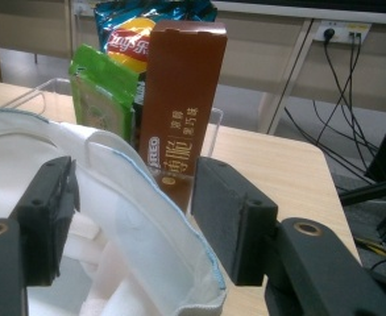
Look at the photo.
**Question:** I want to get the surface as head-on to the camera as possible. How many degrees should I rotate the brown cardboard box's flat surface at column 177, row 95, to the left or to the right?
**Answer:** Turn it 6° right

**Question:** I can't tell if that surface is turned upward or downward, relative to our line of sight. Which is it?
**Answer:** Down

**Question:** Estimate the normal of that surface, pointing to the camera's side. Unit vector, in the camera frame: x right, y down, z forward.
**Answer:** [-0.06, 0.55, -0.83]

